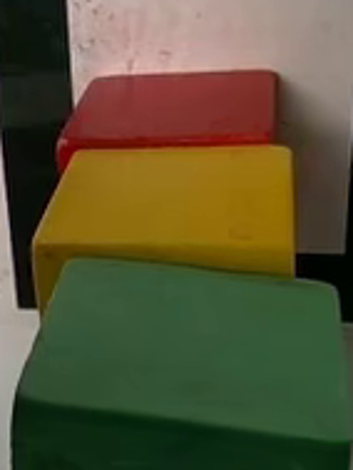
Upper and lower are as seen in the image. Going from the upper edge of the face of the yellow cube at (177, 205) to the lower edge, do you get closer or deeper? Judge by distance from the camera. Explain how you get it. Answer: Normal (right, down, forward): (-0.03, -0.88, -0.47)
Result: Closer
